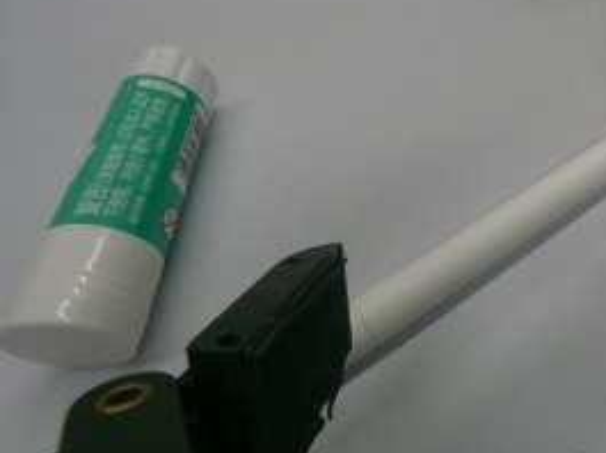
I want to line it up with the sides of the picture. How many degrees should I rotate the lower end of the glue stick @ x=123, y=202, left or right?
Turn it right by 22°.
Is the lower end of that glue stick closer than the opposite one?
Yep.
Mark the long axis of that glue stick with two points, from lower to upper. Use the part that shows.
x=56, y=365 and x=184, y=54
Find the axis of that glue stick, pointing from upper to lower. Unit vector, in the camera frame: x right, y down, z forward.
(-0.12, 0.81, -0.57)
